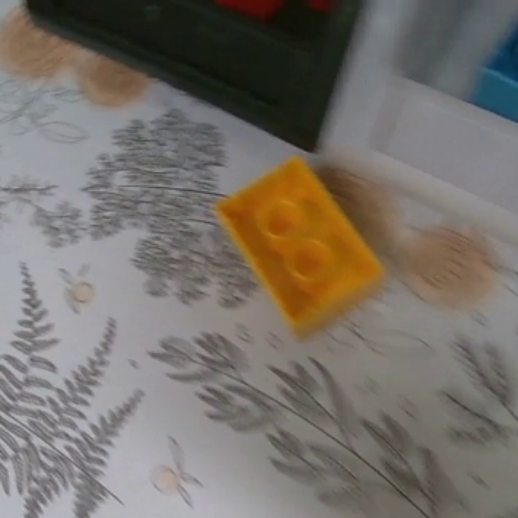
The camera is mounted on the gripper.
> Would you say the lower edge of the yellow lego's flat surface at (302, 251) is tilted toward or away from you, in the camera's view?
Toward.
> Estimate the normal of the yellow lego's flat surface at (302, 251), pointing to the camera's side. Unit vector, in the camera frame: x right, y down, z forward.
(-0.15, -0.36, -0.92)
